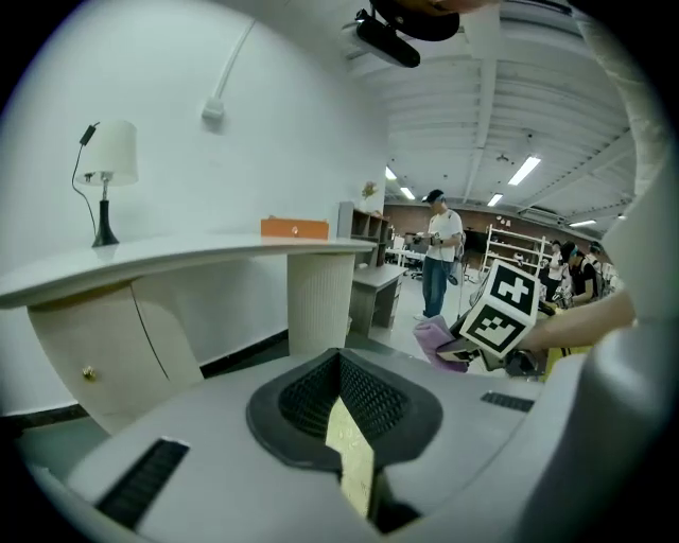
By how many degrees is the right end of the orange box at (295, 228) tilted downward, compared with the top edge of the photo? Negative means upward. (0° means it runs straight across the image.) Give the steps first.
Ends: right (328, 231); left (261, 226)
Result: 4

